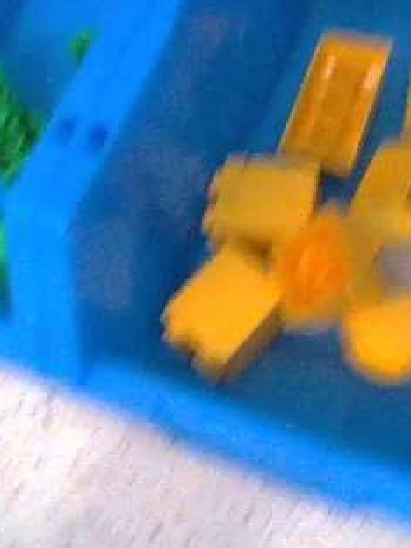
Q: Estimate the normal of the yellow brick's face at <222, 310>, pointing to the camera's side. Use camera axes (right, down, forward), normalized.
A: [-0.13, -0.39, -0.91]
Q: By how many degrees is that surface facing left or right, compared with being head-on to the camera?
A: Left by 7°
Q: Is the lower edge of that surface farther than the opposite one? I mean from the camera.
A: Nope
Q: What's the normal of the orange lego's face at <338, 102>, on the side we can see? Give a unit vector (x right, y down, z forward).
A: [-0.22, -0.34, -0.92]
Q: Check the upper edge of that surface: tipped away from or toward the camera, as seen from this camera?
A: Away
